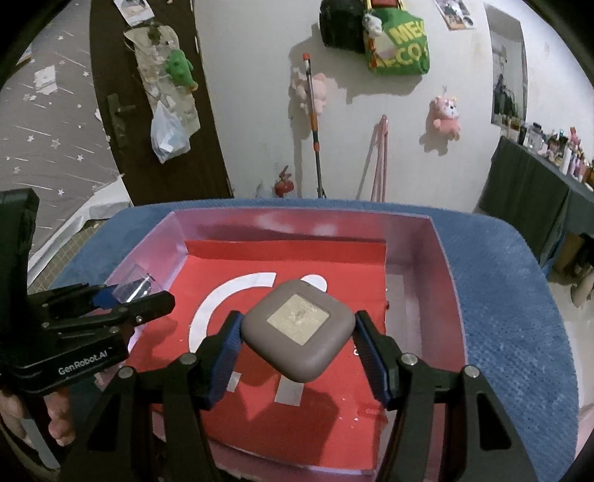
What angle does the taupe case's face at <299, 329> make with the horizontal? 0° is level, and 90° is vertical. 6 degrees
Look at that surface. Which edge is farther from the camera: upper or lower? upper
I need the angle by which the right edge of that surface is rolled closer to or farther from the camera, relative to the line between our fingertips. closer by 1 degree
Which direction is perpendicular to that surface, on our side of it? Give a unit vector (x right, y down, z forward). (-0.02, -0.78, -0.62)
